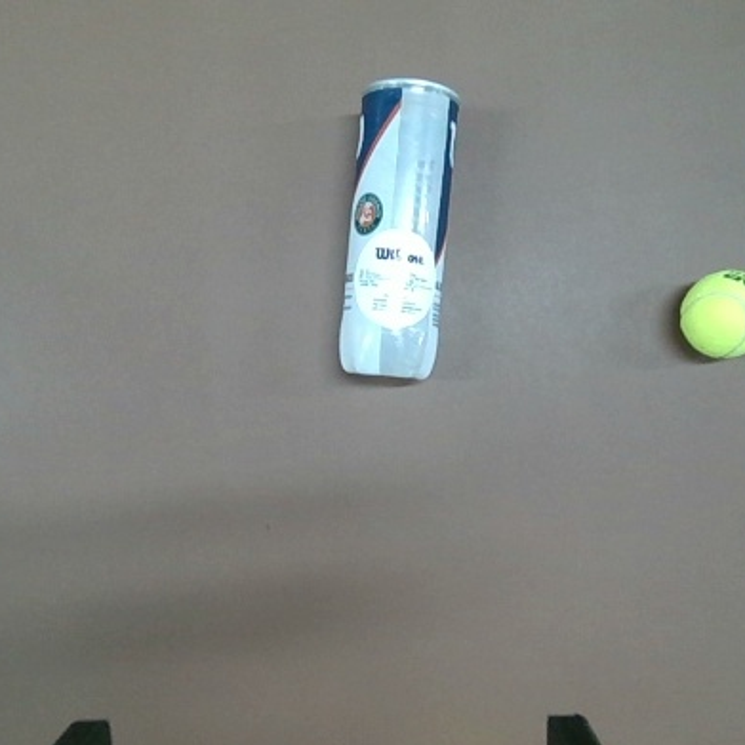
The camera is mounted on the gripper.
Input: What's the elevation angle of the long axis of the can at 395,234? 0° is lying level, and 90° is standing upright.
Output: 4°
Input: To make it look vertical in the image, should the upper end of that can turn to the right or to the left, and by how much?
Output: turn it 2° to the left
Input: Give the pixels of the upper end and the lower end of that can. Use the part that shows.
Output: 402,78 and 389,375
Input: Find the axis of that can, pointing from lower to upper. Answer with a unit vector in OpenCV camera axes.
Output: [0.04, -1.00, -0.05]
